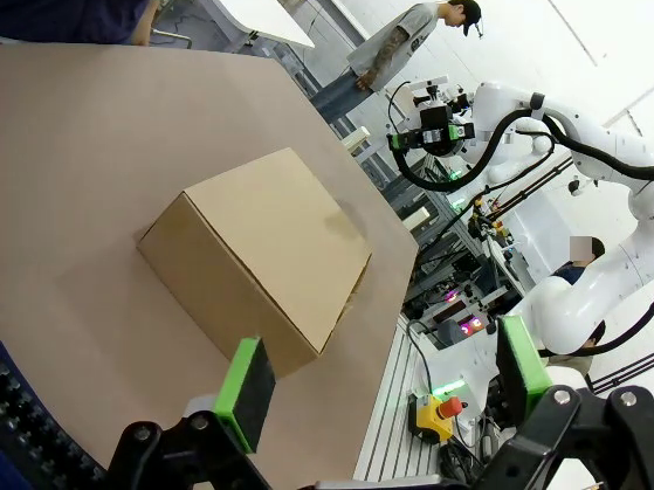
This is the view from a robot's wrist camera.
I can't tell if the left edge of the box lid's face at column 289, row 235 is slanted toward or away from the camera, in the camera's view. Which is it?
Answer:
Toward the camera
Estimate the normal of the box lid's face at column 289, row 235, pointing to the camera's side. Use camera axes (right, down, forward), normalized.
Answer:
[0.72, -0.53, -0.45]
